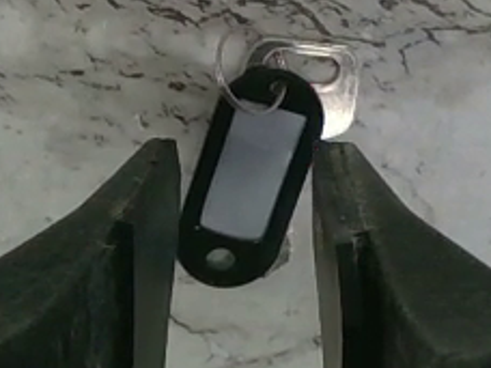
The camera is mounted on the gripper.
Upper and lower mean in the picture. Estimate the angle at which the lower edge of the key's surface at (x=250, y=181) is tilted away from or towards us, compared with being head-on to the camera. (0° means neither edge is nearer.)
Away from us by 25 degrees
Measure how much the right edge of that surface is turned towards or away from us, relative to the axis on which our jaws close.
Away from us by 6 degrees
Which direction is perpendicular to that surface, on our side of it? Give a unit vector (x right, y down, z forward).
x=0.09, y=0.42, z=-0.90
